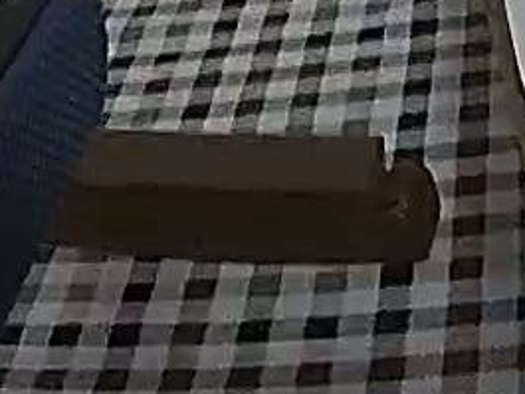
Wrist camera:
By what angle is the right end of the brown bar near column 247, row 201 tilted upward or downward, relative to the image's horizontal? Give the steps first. Ends: right column 438, row 206; left column 57, row 187
Result: 3 deg down
